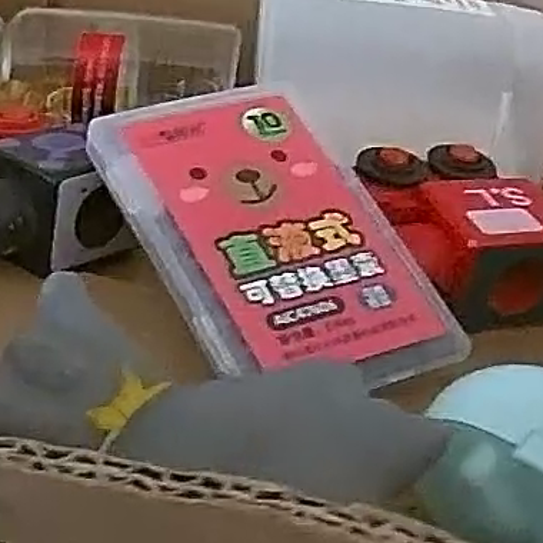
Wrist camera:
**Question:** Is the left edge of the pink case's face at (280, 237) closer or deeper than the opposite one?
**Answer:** closer

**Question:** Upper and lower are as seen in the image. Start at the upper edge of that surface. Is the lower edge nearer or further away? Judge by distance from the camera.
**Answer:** nearer

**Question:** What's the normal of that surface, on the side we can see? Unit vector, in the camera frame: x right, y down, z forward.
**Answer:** (0.23, -0.60, -0.77)

